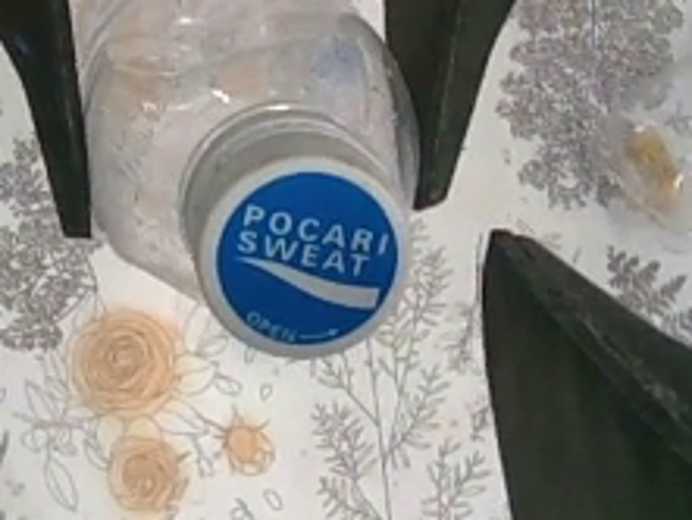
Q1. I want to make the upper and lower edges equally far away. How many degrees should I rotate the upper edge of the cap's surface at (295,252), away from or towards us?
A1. turn it 17° away from us

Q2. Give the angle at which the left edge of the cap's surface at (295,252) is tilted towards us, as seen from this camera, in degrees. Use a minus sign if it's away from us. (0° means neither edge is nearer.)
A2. 6

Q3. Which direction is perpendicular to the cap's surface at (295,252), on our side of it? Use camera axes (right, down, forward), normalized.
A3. [0.13, 0.30, -0.94]

